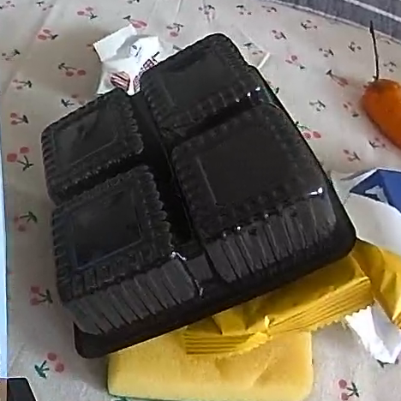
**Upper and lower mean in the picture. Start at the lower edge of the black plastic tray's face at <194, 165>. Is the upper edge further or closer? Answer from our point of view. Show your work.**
Normal (right, down, forward): x=-0.30, y=-0.61, z=-0.73
Result: further

